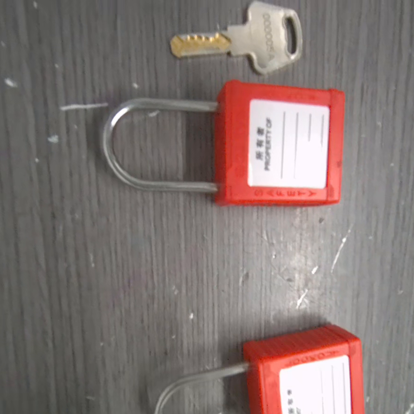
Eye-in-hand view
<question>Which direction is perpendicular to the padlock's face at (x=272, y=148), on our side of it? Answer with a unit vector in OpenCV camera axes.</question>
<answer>(0.18, -0.04, -0.98)</answer>
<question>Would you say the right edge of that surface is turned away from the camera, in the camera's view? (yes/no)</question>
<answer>yes</answer>
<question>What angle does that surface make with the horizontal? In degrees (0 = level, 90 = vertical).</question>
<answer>1°</answer>
